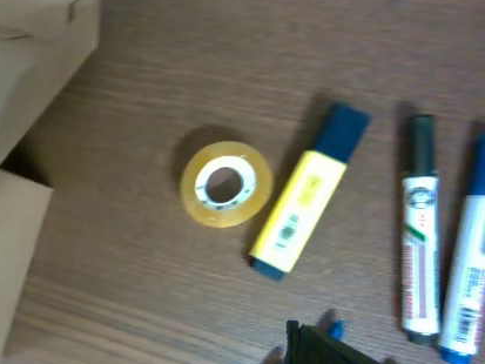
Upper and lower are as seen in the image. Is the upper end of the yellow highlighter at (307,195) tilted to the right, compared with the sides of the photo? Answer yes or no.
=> Yes
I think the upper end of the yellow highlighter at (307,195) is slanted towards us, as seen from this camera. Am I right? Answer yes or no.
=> No
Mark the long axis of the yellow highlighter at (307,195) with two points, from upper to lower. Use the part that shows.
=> (356,108) and (262,273)
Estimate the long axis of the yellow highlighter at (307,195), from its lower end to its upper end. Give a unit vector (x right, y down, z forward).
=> (0.46, -0.88, 0.14)
